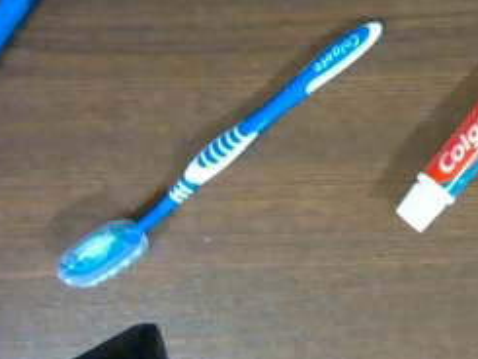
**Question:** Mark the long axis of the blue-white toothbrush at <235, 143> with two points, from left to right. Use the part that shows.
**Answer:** <70, 287> and <376, 20>

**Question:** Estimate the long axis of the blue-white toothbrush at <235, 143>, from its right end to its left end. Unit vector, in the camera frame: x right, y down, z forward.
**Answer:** x=-0.71, y=0.66, z=0.22

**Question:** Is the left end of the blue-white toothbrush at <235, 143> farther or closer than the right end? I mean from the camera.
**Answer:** farther

